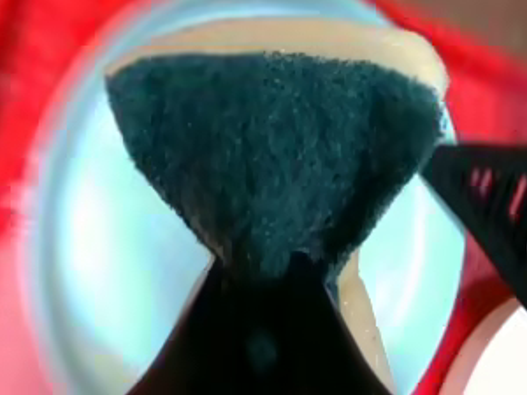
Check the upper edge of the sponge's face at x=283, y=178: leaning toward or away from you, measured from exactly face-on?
toward
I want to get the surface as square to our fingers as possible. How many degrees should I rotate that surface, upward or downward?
turn it 17 degrees down
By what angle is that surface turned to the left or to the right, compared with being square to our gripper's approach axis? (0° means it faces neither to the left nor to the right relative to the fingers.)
4 degrees right
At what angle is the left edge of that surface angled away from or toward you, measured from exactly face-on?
6 degrees toward
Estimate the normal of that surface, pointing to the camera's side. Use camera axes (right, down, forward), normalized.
x=0.07, y=0.35, z=-0.93
